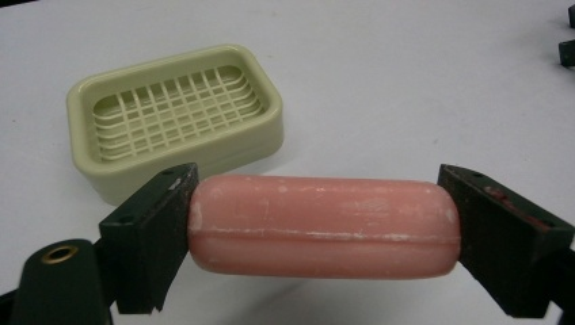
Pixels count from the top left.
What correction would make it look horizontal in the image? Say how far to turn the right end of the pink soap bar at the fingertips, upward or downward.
turn it upward by 3°
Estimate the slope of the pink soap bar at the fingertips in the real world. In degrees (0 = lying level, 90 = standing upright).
2°
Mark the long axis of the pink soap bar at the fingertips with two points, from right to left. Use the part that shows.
(459, 236) and (188, 221)
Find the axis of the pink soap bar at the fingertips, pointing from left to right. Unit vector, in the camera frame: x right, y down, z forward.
[1.00, 0.05, -0.03]
